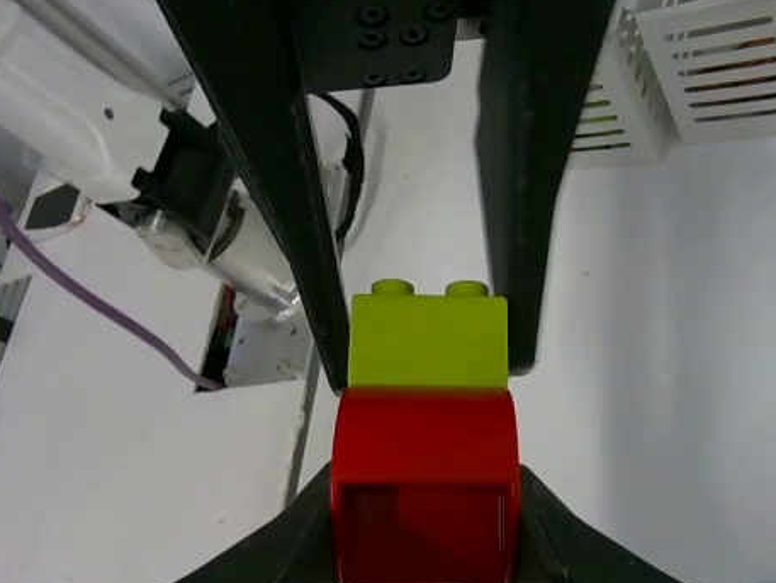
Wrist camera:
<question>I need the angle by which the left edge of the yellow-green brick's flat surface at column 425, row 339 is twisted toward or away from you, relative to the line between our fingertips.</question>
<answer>Away by 1°.</answer>
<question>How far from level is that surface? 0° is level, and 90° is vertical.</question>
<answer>32°.</answer>
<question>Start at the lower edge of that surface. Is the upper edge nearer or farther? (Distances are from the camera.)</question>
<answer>Farther.</answer>
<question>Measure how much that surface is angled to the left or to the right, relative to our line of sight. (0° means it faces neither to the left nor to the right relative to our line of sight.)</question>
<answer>Left by 1°.</answer>
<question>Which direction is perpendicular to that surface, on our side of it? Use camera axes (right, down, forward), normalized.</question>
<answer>(-0.08, -0.35, -0.93)</answer>
